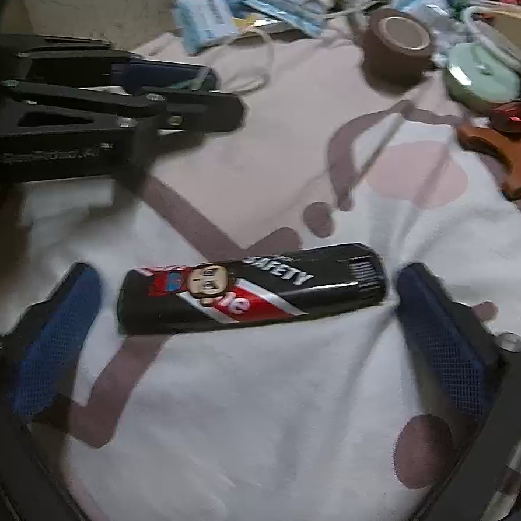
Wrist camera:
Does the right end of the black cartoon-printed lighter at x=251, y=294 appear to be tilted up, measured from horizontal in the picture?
Yes
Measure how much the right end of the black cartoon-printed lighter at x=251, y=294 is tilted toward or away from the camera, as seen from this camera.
4° toward
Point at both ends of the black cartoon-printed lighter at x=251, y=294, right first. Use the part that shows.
x=385, y=268 and x=115, y=308
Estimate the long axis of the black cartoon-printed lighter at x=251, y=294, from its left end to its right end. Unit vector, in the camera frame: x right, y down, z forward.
[0.99, -0.16, -0.02]
